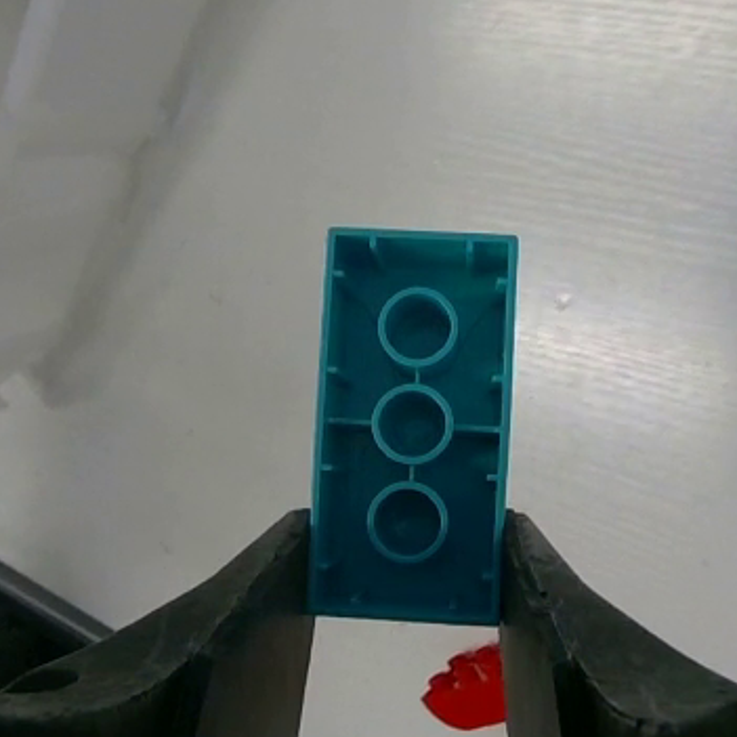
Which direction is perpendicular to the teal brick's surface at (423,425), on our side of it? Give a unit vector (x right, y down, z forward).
(-0.17, -0.17, -0.97)
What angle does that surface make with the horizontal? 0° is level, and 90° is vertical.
35°
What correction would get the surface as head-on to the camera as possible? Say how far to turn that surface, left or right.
turn it right by 6°
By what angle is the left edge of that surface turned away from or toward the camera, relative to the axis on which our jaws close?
away by 5°
